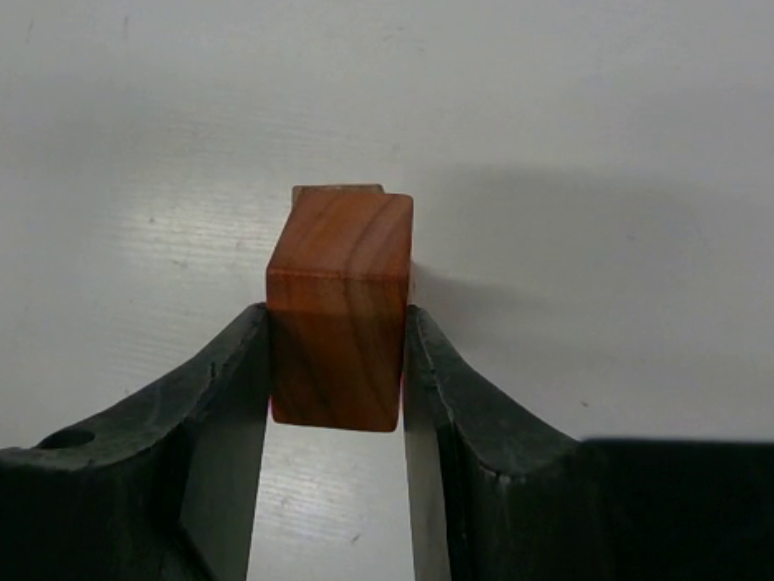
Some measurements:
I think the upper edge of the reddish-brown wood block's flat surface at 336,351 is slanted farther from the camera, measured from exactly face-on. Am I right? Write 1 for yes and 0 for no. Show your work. Normal (right, down, forward): (-0.04, 0.48, -0.88)
Result: 0
